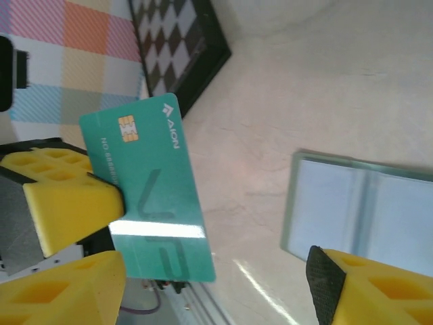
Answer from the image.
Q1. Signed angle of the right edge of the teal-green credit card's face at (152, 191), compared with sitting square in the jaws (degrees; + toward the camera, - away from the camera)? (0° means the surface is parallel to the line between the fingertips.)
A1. 20

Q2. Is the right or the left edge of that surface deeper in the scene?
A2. left

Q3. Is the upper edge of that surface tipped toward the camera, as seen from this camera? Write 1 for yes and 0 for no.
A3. 1

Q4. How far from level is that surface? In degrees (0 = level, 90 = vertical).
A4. 36 deg

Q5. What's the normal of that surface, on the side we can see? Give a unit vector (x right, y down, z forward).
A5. [-0.33, 0.25, -0.91]

